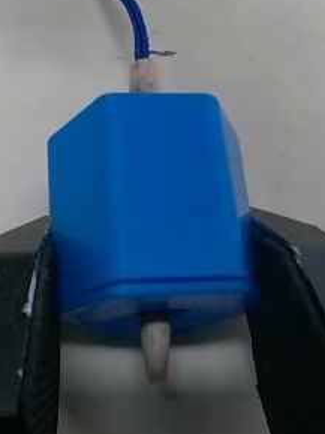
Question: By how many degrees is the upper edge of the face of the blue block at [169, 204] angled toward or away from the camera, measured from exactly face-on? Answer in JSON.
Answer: {"direction": "away", "degrees": 24}

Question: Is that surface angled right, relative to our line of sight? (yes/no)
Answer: yes

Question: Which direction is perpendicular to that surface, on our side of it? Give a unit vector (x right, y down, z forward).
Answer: x=0.24, y=-0.37, z=-0.90

